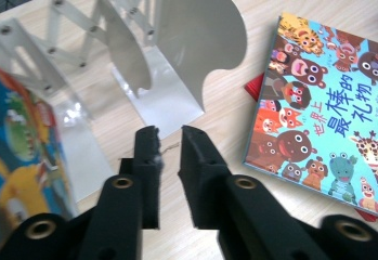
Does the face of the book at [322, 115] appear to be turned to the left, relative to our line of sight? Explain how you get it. Normal (right, down, forward): (0.21, -0.32, -0.93)
Result: No.
